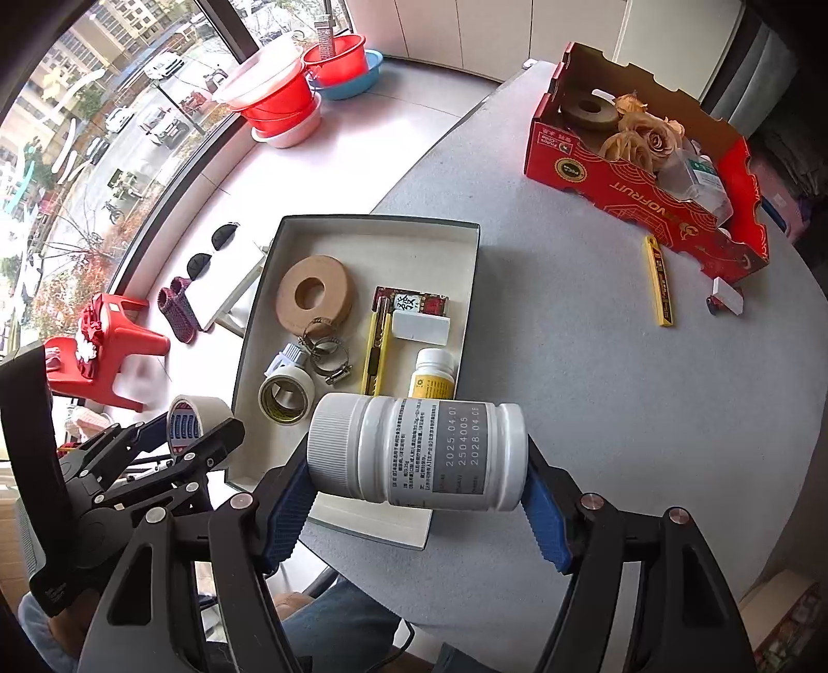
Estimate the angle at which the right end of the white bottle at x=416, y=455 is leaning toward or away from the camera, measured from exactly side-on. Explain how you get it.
Ends: right x=528, y=458; left x=304, y=443
Axis, left to right (right, down, forward): (0.99, 0.04, -0.10)
Result: toward the camera by 4°
